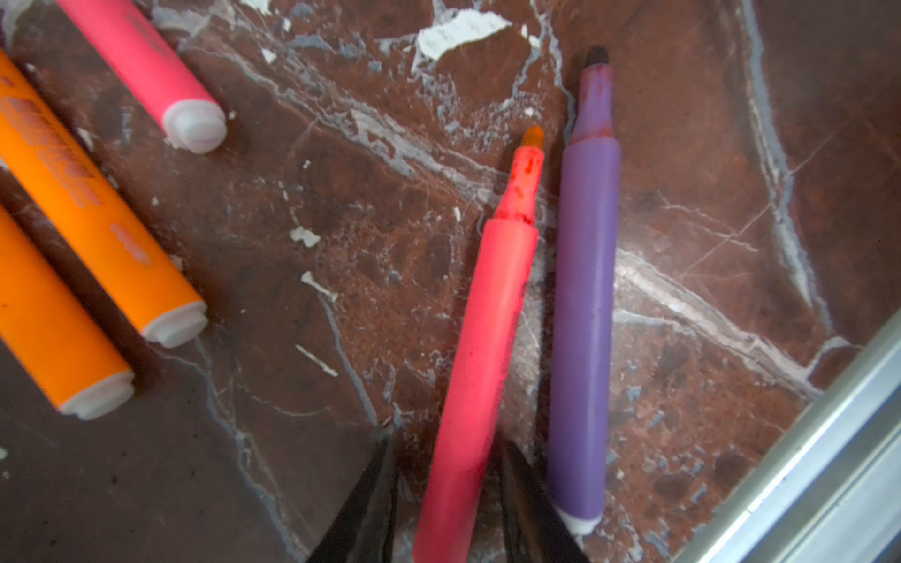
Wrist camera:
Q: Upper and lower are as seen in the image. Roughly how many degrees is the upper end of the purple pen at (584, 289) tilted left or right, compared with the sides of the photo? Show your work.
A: Ends: upper (597, 46); lower (571, 533)
Result: Right by 3°.
